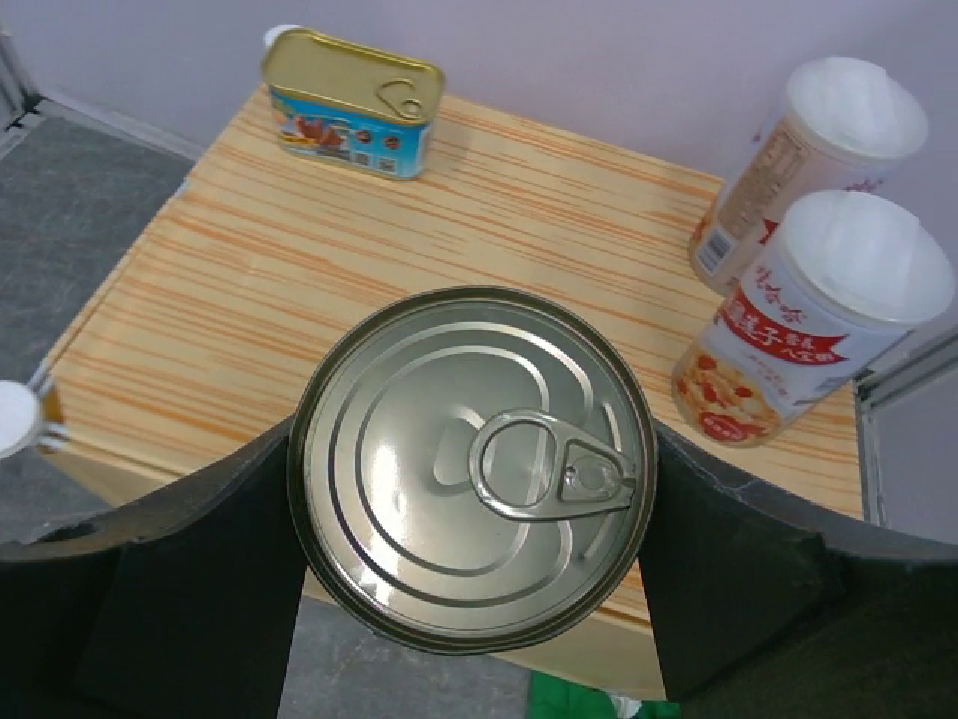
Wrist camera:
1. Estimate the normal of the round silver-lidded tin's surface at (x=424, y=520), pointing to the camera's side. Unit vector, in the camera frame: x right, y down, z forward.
[-0.02, -0.28, -0.96]
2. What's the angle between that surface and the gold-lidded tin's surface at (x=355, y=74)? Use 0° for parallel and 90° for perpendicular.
17°
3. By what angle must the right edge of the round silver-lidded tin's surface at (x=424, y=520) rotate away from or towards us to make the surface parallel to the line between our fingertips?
turn it 1° away from us
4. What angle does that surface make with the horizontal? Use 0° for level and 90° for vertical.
16°
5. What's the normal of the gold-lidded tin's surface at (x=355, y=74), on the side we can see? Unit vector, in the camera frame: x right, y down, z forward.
[0.18, -0.48, -0.86]
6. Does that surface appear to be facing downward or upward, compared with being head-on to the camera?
upward
